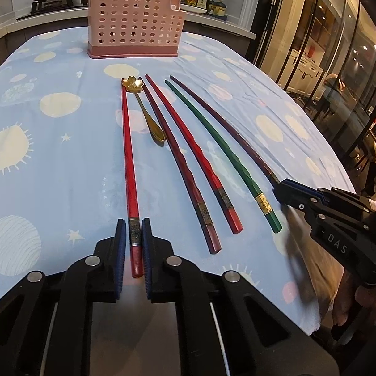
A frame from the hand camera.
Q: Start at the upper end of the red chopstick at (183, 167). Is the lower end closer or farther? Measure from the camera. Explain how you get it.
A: Ends: lower (216, 253); upper (143, 84)
Axis, upper to lower (right, down, forward): [0.34, 0.84, -0.42]
Result: Closer.
